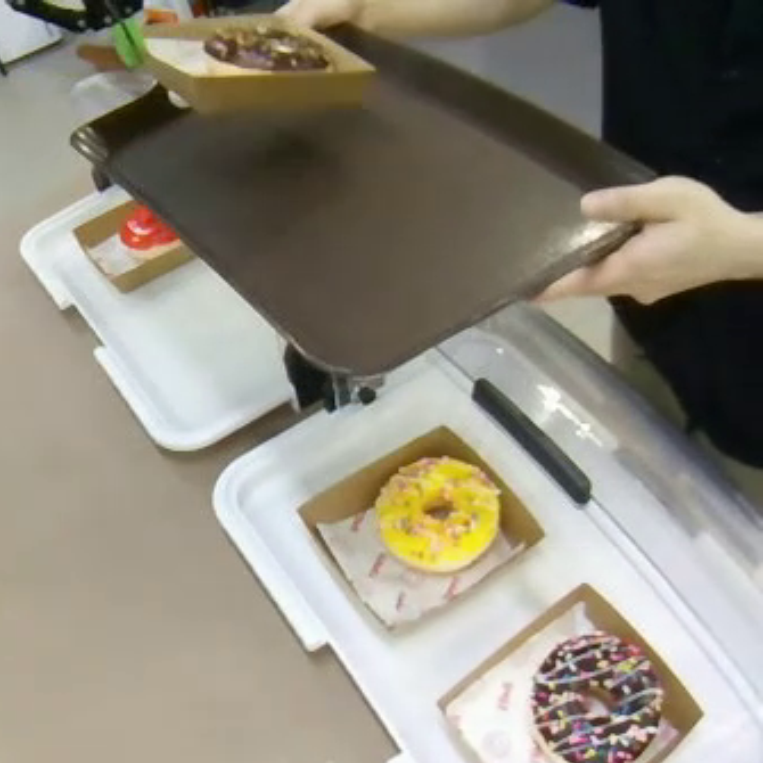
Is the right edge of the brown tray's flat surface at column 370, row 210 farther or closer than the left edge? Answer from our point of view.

Closer

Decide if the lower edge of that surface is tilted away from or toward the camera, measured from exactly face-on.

Toward

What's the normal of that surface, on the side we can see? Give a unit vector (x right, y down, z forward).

(-0.17, -0.66, -0.74)

